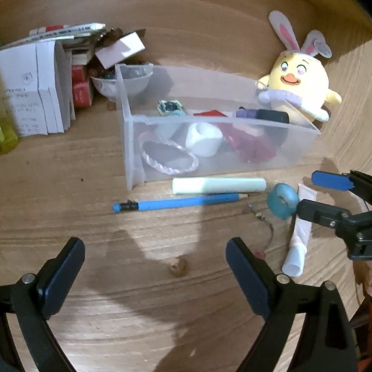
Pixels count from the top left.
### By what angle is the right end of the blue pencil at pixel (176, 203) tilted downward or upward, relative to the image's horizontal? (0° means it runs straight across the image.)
5° upward.

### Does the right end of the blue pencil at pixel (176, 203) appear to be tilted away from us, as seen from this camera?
Yep.

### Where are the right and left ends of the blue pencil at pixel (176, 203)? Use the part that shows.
(240, 196) and (112, 208)

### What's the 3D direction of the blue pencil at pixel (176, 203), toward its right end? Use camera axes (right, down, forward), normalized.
x=0.95, y=-0.07, z=0.31

